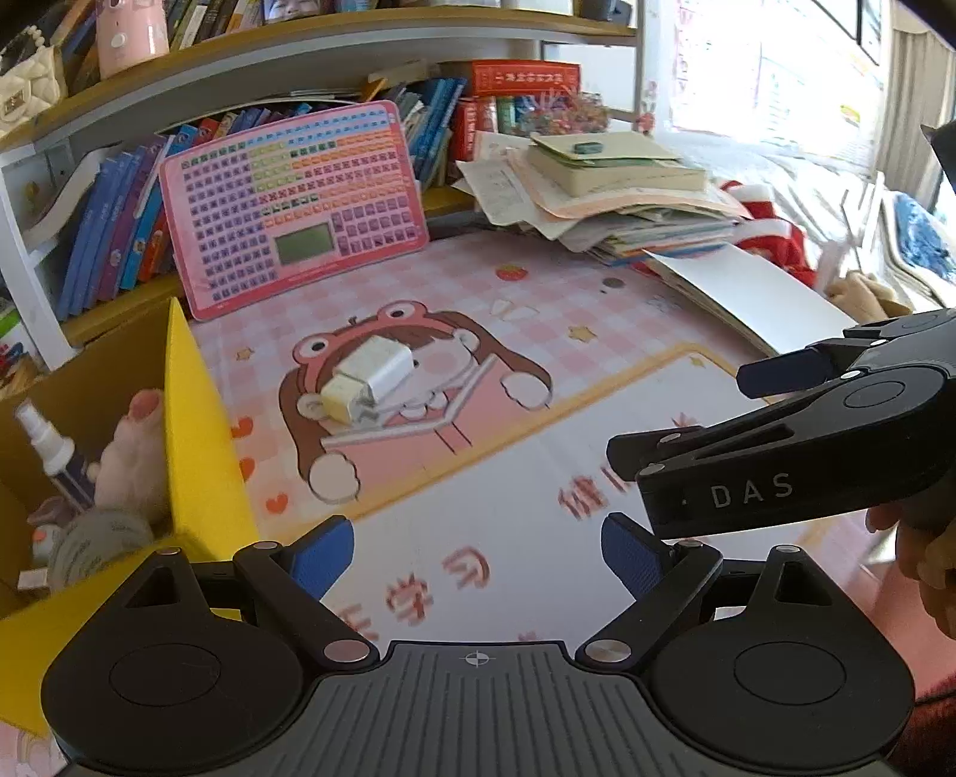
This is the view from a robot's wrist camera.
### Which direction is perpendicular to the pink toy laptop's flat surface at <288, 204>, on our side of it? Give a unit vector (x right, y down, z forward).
[0.45, 0.20, -0.87]

